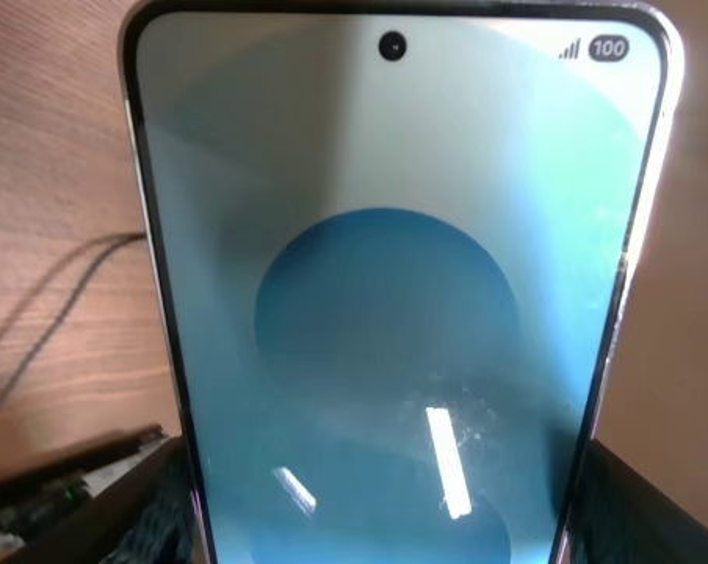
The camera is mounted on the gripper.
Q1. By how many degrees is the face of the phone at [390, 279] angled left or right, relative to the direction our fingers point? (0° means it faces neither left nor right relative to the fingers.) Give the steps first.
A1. Normal (right, down, forward): (-0.10, 0.38, -0.92)
Fingers: (0.06, -0.44, 0.90)
Result: Left by 2°.

